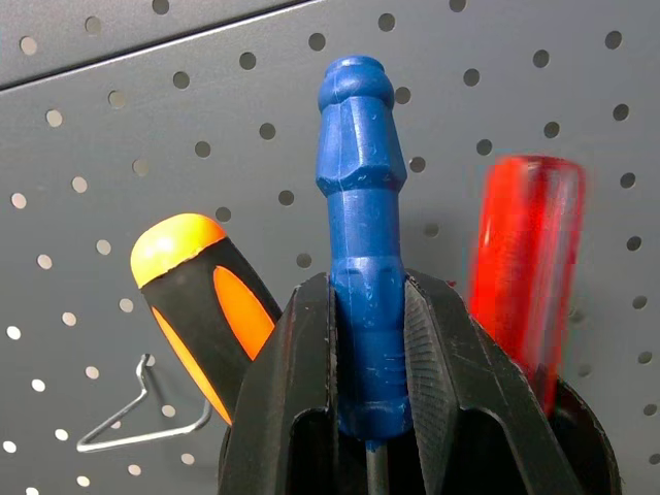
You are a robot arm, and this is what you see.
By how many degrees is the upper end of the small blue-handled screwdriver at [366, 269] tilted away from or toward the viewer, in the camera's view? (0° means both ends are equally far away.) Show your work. Ends: upper [356, 55]; lower [376, 493]
Axis, lower to upper (right, down, forward): [-0.03, -0.99, 0.15]
Result: Away from the viewer by 7 degrees
